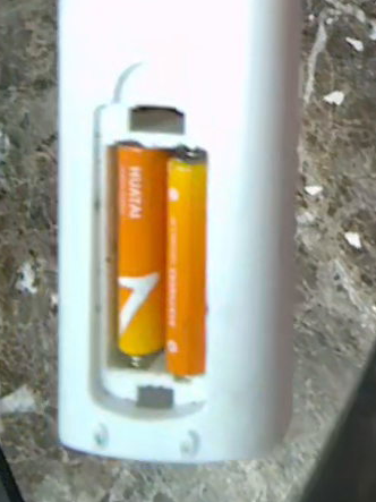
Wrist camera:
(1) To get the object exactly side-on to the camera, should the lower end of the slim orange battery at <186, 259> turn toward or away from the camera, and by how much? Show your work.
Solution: Ends: lower <185, 378>; upper <186, 149>
Axis, upper to lower (right, down, forward): x=0.06, y=0.92, z=0.38
Result: turn it 23 degrees toward the camera
